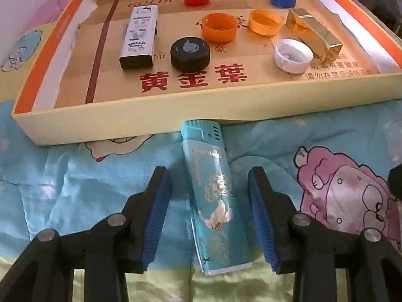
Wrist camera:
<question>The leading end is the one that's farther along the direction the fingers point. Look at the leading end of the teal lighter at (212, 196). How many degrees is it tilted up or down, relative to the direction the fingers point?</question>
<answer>37 degrees up</answer>
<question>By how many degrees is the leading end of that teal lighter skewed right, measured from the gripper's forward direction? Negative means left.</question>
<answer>-11</answer>
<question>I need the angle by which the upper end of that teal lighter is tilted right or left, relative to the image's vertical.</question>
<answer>10 degrees left</answer>
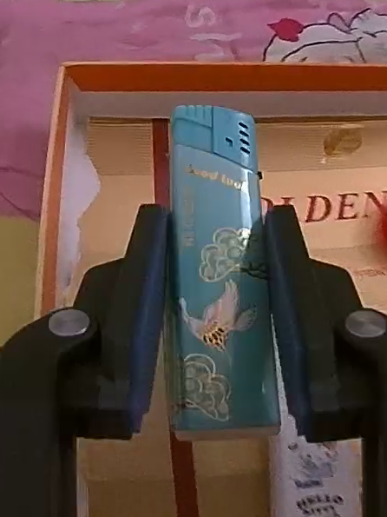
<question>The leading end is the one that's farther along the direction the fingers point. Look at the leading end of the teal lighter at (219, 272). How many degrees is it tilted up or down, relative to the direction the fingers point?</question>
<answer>40 degrees up</answer>
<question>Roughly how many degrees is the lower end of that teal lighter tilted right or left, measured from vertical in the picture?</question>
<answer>2 degrees right</answer>
